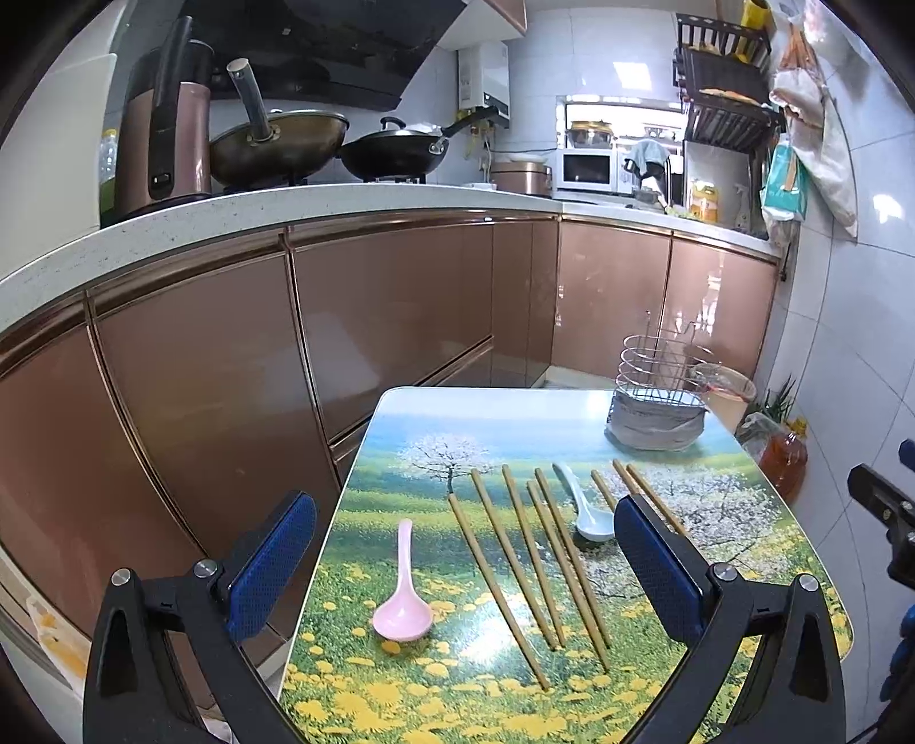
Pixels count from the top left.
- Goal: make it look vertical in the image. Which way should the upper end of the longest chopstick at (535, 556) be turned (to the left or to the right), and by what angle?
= Turn it right by 18°
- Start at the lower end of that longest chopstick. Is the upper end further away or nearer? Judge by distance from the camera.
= Further away
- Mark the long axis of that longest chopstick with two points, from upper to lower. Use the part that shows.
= (504, 464) and (564, 646)
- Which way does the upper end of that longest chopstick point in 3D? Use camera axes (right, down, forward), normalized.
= [-0.12, -0.45, 0.89]
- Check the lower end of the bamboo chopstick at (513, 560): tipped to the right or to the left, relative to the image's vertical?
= Right
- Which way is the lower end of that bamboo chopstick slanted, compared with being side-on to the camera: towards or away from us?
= Towards
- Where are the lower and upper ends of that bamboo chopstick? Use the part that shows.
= (554, 649) and (472, 469)
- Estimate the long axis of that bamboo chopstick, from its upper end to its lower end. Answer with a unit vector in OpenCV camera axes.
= [0.25, 0.44, -0.86]
